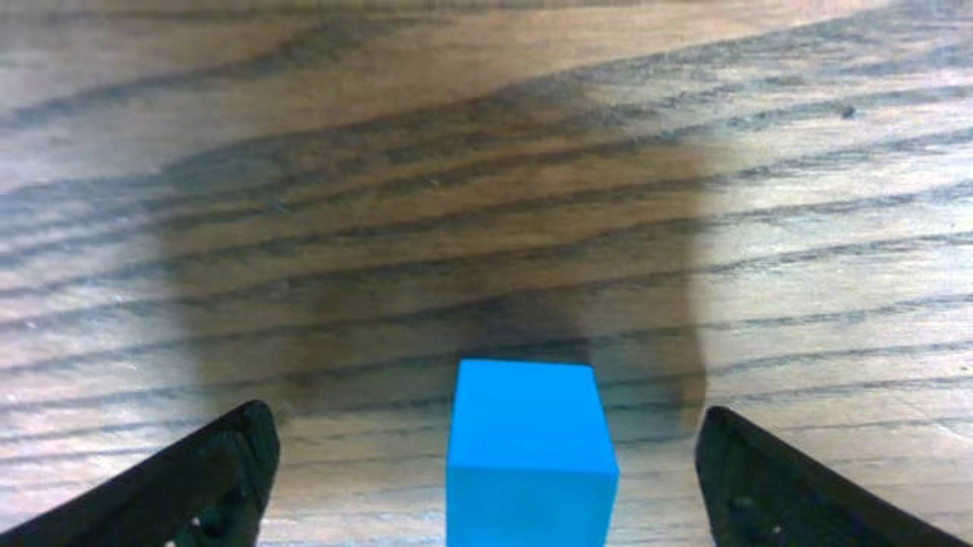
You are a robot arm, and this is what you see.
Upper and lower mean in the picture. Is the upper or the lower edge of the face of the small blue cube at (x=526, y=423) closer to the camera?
lower
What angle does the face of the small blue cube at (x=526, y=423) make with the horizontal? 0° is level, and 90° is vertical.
88 degrees
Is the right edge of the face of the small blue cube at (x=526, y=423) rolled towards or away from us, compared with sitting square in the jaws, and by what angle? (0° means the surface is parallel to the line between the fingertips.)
1 degree away
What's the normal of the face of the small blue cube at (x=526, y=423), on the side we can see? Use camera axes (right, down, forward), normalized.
[0.04, -0.89, -0.45]
